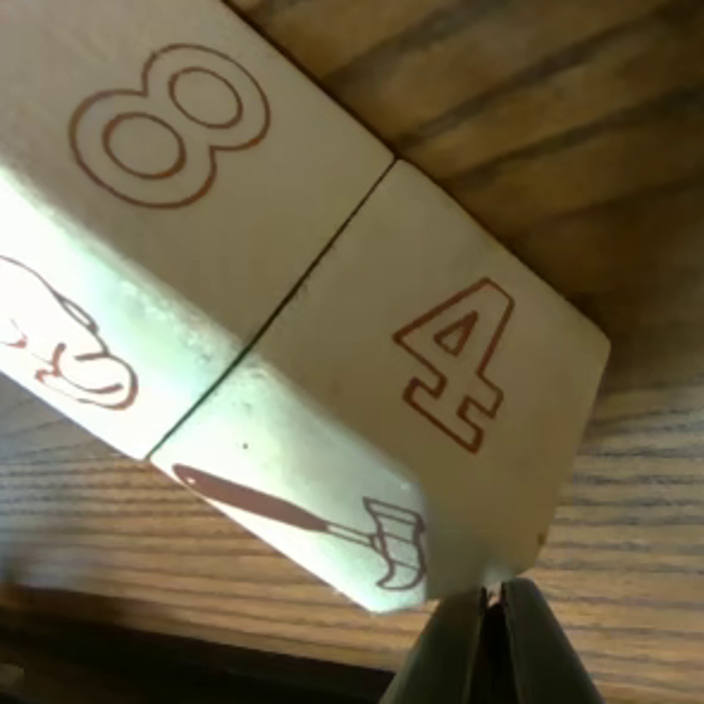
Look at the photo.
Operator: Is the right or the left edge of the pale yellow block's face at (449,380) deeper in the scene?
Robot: Right
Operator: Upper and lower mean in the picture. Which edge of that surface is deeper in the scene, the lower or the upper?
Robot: Upper
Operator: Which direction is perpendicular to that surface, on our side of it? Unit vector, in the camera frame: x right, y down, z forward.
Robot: (0.39, -0.24, -0.89)
